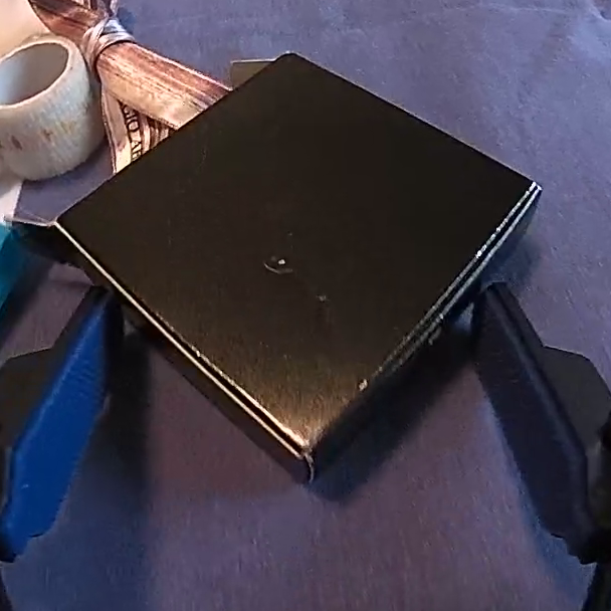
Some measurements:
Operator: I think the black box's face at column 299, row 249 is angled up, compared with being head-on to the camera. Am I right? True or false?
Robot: true
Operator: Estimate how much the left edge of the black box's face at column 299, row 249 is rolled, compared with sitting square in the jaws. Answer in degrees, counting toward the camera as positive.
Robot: -4
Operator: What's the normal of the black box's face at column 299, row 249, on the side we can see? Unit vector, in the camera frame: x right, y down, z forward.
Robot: x=-0.05, y=-0.45, z=-0.89
